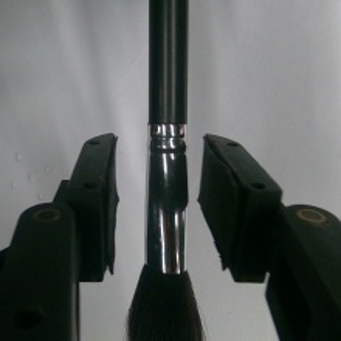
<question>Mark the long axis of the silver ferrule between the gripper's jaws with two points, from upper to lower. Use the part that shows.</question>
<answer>column 169, row 124 and column 167, row 273</answer>
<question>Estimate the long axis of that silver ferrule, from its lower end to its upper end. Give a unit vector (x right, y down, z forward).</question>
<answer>x=0.02, y=-0.99, z=-0.15</answer>
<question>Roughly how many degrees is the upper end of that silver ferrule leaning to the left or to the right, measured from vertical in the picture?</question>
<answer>Right by 1 degree</answer>
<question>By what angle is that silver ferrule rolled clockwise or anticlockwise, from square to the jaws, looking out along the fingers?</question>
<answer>0 degrees</answer>
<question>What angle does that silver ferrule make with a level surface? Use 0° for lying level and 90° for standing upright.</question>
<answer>9 degrees</answer>
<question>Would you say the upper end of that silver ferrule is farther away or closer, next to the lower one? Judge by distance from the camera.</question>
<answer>Closer</answer>
